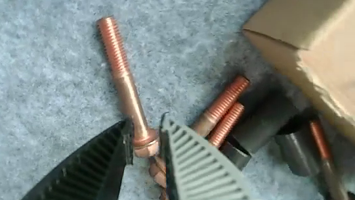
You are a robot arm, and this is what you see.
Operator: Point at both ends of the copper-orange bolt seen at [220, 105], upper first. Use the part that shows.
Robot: [245, 77] and [196, 132]
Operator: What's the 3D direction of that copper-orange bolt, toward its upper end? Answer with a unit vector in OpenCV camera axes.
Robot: (0.65, -0.76, -0.07)
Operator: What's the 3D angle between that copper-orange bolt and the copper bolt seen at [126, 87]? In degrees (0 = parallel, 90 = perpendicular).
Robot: 58 degrees
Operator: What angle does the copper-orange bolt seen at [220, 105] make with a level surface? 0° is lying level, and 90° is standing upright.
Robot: 2 degrees
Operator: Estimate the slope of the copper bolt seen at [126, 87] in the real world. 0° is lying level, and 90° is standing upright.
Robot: 1 degree
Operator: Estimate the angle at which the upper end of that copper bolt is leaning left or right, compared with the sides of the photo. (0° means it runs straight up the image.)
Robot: left by 20 degrees
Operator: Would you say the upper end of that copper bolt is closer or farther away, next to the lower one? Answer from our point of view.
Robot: closer
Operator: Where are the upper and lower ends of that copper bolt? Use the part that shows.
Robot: [102, 18] and [151, 156]
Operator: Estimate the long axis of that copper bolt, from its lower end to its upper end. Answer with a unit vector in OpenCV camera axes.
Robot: (-0.27, -0.89, -0.37)
